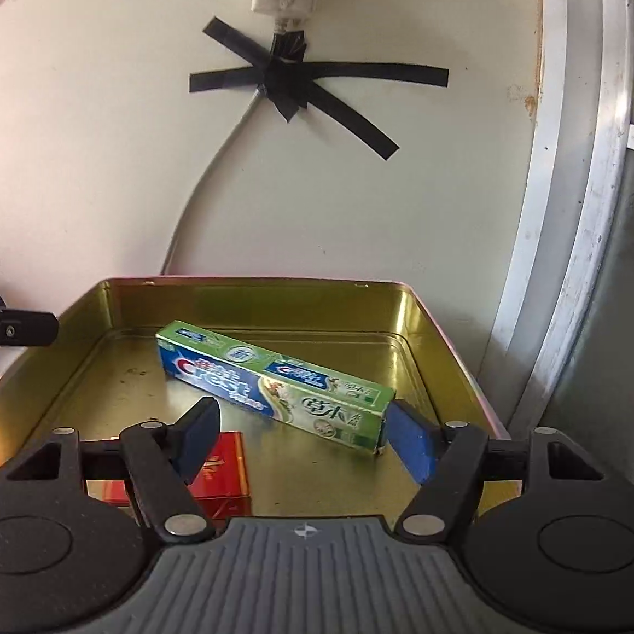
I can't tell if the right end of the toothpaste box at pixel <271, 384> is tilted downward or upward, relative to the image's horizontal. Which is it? down
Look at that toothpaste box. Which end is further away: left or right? left
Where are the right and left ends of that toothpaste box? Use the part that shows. <388, 426> and <156, 336>
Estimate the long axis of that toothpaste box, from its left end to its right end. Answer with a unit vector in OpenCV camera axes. [0.89, 0.26, -0.37]
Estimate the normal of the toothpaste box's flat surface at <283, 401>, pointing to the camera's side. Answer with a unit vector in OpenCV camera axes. [-0.44, 0.41, -0.80]
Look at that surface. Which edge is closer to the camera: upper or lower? upper
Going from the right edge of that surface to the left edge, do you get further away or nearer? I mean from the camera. further away
